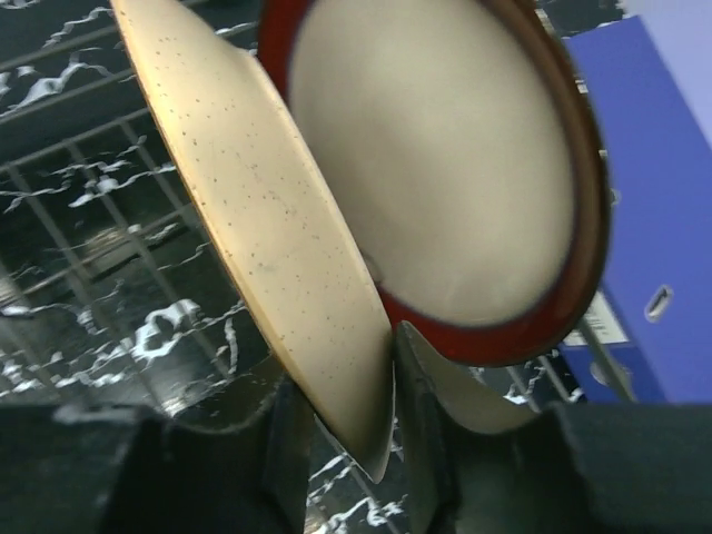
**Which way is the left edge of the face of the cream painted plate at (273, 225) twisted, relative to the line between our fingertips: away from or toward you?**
toward me

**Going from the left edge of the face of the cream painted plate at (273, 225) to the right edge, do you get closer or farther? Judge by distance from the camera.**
farther

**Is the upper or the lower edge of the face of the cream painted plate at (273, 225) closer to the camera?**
the lower edge

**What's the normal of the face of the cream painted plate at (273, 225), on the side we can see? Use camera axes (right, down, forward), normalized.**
x=0.77, y=-0.21, z=-0.60

